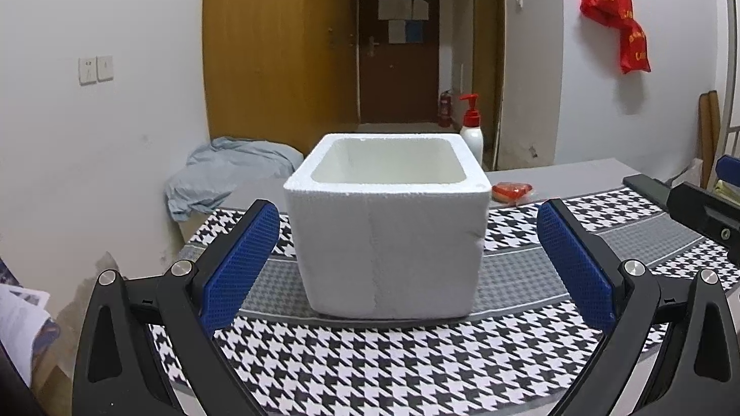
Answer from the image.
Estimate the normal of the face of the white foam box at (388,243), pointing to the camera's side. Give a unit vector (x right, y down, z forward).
x=-0.09, y=0.49, z=-0.87
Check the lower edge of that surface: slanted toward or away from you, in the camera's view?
Away from me
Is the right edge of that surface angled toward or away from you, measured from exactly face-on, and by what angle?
Toward me by 2°
